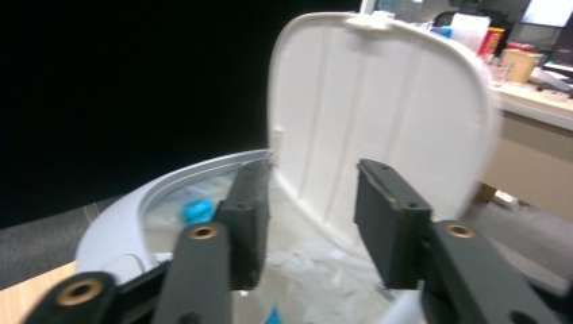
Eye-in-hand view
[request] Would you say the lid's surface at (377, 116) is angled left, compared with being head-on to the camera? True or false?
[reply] True.
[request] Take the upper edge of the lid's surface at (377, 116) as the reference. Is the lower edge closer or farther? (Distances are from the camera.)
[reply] Farther.
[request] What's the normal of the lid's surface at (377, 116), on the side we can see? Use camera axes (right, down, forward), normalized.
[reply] x=-0.80, y=0.24, z=-0.55
